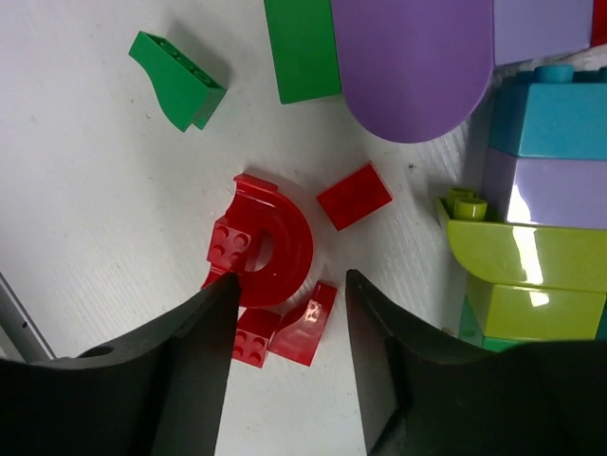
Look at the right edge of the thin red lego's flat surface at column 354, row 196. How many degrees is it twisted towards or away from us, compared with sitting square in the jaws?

9° towards

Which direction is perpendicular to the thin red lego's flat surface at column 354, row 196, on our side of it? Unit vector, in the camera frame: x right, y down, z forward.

(-0.17, 0.20, -0.97)

